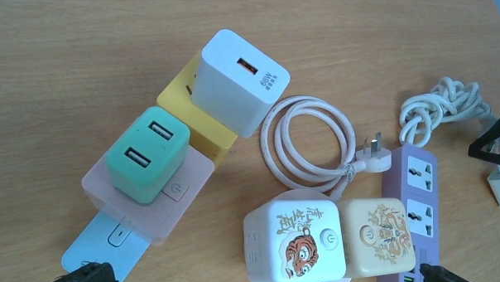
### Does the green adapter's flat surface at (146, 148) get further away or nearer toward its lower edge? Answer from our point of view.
Nearer

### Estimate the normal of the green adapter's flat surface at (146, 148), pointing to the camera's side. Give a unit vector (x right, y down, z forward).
x=0.29, y=-0.36, z=-0.89

